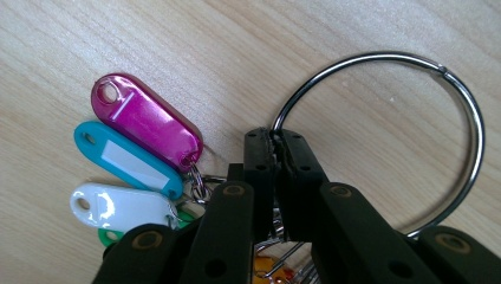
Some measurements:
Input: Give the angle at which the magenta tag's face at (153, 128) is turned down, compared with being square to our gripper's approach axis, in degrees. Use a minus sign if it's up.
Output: 0
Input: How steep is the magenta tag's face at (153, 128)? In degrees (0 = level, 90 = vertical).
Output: 3°
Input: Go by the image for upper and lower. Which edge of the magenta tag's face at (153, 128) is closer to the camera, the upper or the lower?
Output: upper
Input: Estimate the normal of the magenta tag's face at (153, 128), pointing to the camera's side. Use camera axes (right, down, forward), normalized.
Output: x=0.04, y=0.30, z=-0.95
